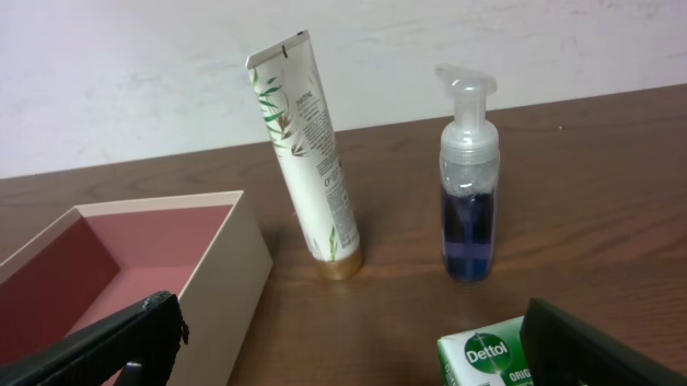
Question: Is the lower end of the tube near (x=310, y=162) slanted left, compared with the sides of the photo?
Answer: No.

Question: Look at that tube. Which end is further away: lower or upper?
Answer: Lower.

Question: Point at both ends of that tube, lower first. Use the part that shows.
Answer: (x=342, y=279) and (x=275, y=38)

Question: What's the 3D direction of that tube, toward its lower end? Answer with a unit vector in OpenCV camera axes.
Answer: x=0.20, y=0.85, z=0.49

